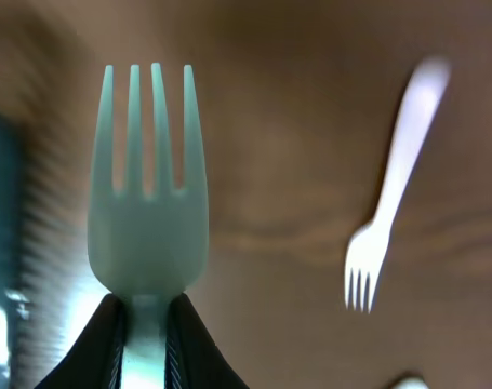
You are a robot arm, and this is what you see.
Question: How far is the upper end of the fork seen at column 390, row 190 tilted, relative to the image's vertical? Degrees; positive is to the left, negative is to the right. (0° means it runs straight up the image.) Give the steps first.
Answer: Ends: upper column 438, row 57; lower column 348, row 308
Result: -20

